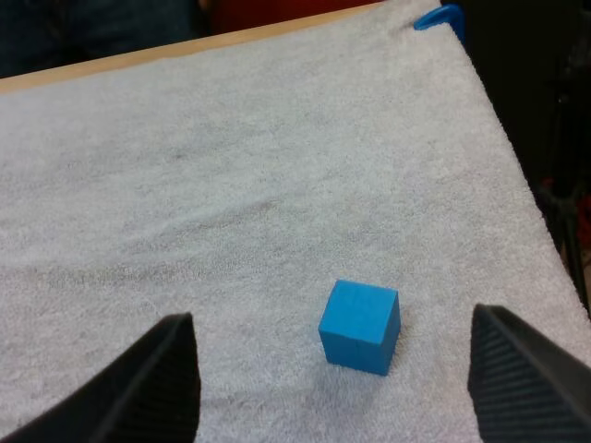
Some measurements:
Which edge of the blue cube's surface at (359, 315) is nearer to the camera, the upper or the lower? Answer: Lower.
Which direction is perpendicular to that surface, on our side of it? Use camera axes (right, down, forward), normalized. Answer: x=-0.20, y=-0.71, z=-0.68
